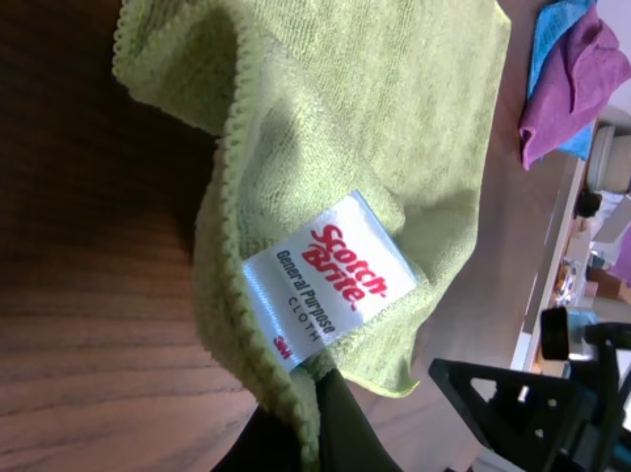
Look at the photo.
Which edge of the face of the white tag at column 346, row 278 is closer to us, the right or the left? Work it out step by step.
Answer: Normal (right, down, forward): [0.45, -0.29, -0.85]
Result: left
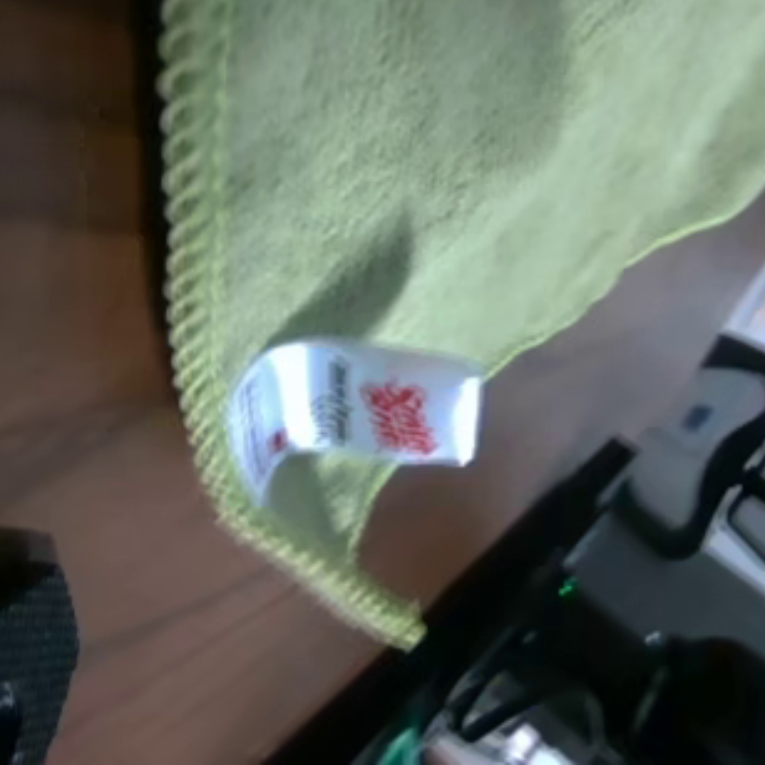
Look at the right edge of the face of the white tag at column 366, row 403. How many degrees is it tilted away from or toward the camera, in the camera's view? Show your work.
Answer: Normal (right, down, forward): [-0.10, 0.66, -0.74]
Result: 9° toward
